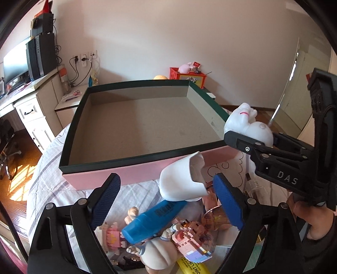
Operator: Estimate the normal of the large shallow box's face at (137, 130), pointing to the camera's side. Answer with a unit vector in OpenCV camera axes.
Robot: (0.13, -0.71, -0.70)
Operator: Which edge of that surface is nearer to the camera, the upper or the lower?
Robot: Lower
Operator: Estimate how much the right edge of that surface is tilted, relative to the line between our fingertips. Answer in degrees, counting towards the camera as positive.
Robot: -6
